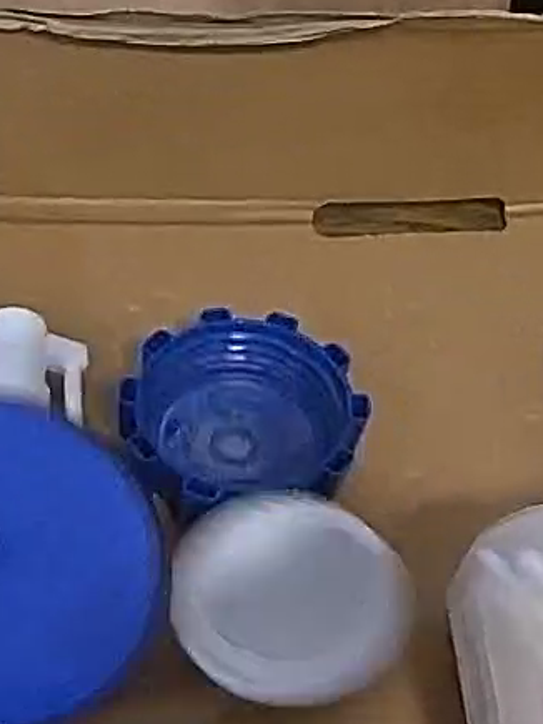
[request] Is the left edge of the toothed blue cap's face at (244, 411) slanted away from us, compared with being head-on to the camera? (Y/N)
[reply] N
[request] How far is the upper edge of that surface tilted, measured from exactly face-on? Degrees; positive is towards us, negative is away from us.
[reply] -33
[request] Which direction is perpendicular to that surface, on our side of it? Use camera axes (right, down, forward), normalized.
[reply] (0.13, -0.59, -0.80)
